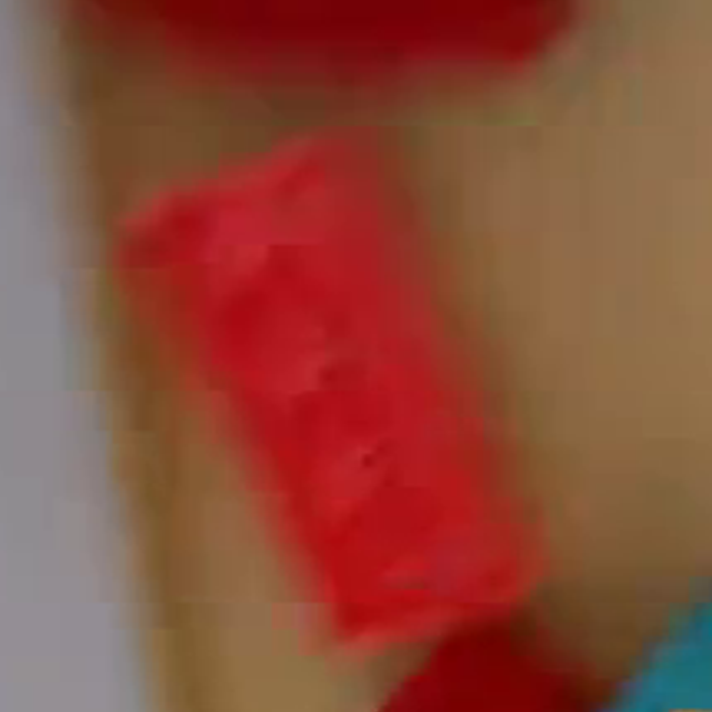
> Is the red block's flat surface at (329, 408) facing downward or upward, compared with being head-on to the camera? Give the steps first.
Normal (right, down, forward): [-0.40, 0.11, -0.91]
Result: downward
